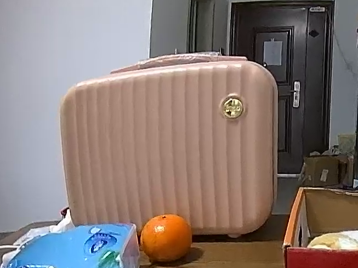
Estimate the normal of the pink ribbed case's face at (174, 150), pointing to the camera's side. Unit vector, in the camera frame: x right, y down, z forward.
x=-0.29, y=0.08, z=-0.95
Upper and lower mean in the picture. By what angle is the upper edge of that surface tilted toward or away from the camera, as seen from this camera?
7 deg toward
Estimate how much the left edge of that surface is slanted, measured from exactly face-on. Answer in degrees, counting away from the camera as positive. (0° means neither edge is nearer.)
18
